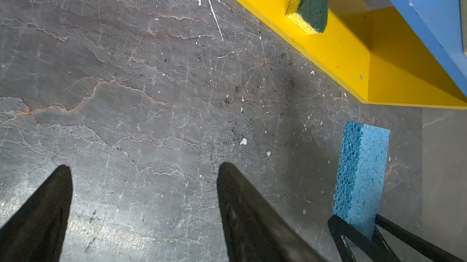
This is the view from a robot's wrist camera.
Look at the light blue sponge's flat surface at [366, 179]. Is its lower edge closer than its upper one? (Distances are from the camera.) no
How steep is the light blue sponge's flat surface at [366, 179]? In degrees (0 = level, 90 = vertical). 10 deg
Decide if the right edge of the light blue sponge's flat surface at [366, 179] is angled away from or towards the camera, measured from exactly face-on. away from the camera
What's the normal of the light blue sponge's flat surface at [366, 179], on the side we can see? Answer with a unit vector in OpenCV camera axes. x=0.68, y=0.29, z=-0.68
